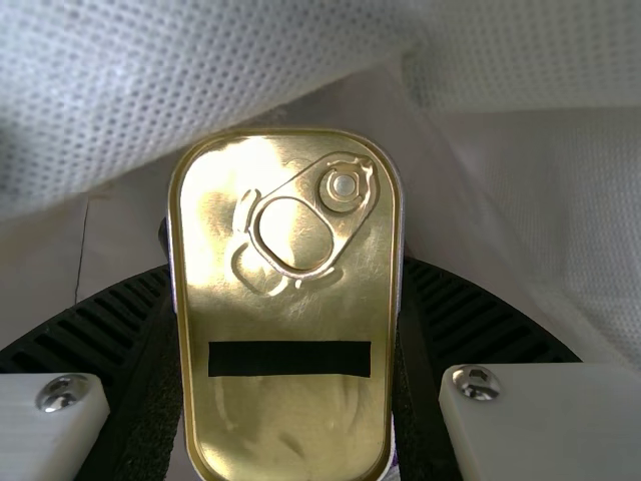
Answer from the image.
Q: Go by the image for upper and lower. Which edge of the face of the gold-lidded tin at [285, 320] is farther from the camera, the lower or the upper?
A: Lower
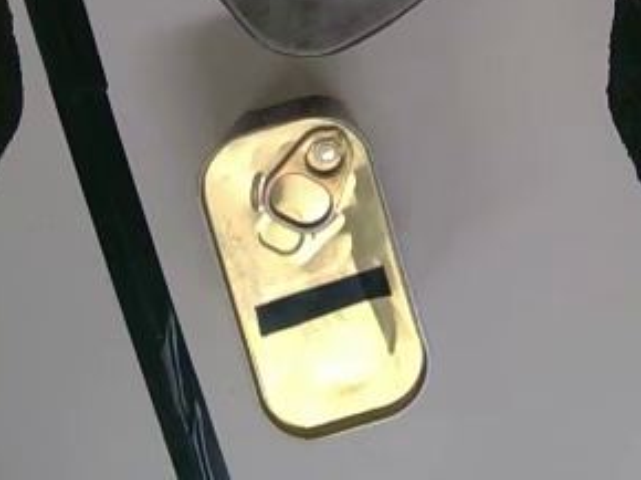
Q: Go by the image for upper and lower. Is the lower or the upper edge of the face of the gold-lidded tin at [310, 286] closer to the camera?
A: Upper
